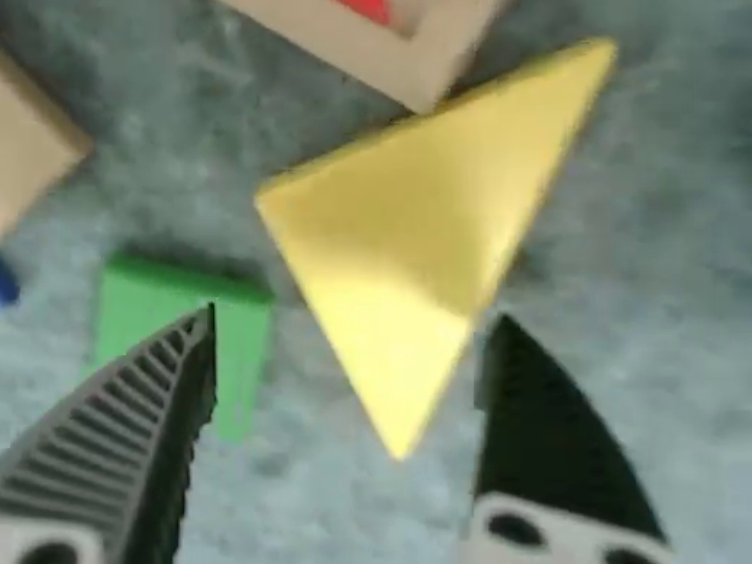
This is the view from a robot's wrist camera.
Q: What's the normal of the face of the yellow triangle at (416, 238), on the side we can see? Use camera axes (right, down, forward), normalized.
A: (0.07, 0.50, -0.86)
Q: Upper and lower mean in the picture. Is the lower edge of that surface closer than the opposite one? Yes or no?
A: No
